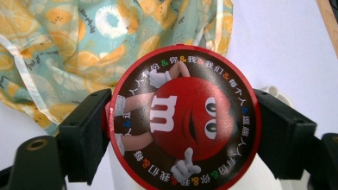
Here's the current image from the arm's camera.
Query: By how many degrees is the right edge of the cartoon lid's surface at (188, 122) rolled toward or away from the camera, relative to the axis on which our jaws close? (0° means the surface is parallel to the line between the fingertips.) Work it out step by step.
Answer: Normal (right, down, forward): x=0.06, y=-0.03, z=-1.00
Line between the fingertips: x=1.00, y=0.00, z=0.05
Result: 0 degrees
